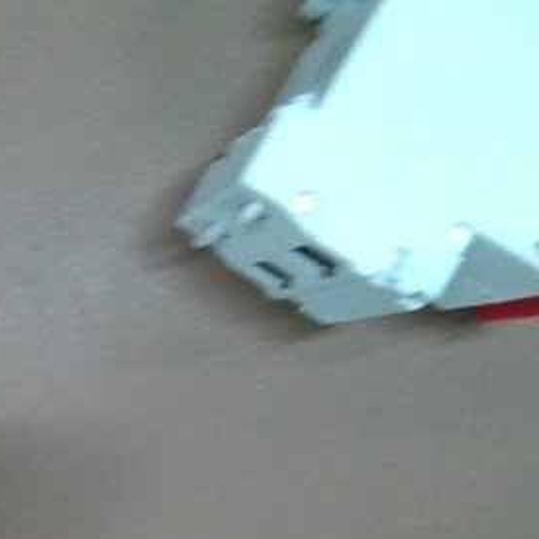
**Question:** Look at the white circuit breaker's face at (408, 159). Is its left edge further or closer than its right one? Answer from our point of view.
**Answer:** closer

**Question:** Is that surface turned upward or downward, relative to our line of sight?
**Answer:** up

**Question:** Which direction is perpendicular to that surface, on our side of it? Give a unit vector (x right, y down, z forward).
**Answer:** x=0.42, y=-0.14, z=-0.89

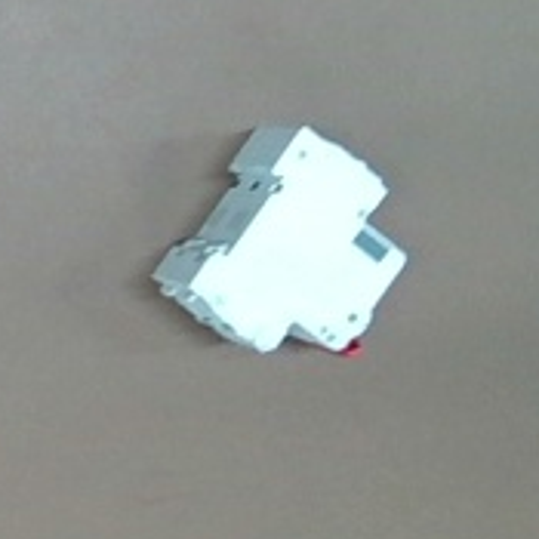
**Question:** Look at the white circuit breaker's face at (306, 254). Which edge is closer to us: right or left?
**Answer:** left

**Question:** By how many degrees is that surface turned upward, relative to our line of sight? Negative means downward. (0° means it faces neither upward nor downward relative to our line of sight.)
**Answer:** -7

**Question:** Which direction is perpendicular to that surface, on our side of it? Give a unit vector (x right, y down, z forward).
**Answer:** x=0.47, y=0.11, z=-0.87

